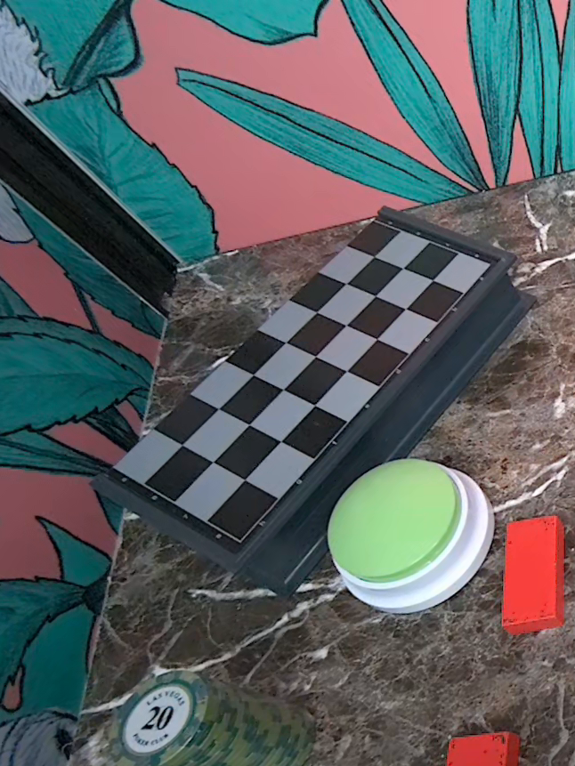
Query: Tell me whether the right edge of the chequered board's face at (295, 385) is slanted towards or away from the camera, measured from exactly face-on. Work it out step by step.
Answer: Normal (right, down, forward): [-0.54, -0.61, -0.59]
Result: Towards the camera.
